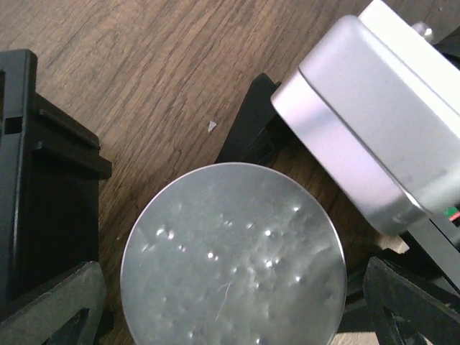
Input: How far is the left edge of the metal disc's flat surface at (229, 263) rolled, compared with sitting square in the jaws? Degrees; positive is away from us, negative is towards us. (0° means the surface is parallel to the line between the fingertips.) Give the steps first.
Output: Normal (right, down, forward): x=0.01, y=-0.32, z=-0.95
Line between the fingertips: x=1.00, y=-0.01, z=-0.02
Result: -2
